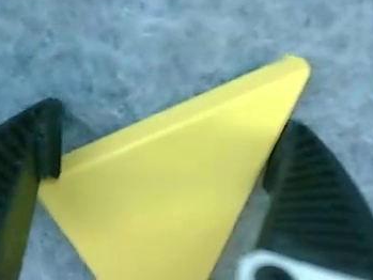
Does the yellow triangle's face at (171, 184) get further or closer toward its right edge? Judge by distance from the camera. further
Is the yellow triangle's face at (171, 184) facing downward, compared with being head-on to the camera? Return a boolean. true
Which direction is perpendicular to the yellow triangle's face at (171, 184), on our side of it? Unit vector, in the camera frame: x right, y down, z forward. x=0.15, y=0.60, z=-0.79
